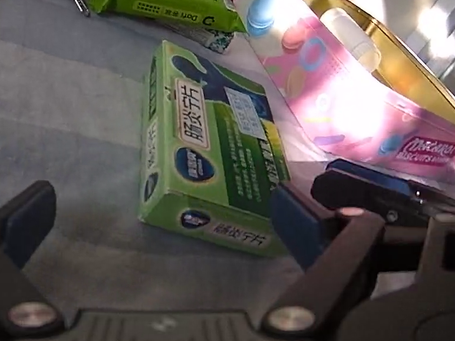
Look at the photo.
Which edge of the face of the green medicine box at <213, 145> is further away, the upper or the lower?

the upper edge

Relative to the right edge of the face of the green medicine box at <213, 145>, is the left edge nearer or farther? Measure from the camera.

nearer

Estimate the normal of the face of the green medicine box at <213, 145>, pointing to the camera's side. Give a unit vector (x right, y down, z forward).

(0.47, -0.60, -0.64)

